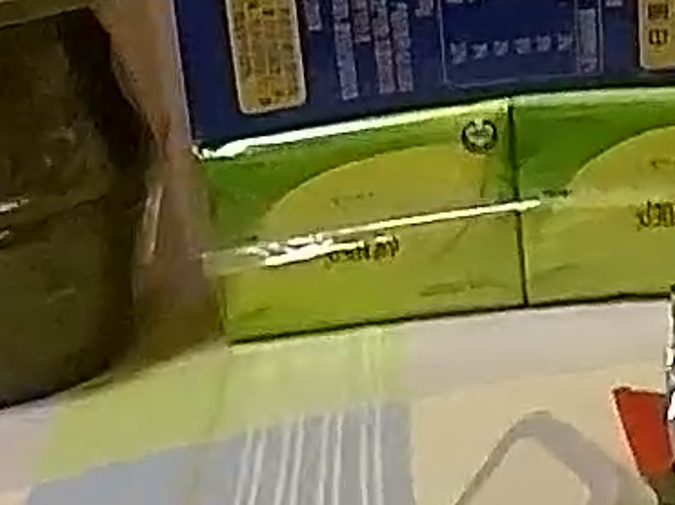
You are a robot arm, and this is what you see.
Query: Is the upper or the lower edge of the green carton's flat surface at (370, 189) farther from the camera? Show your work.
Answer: Normal (right, down, forward): [-0.12, 0.24, -0.96]
Result: Lower.
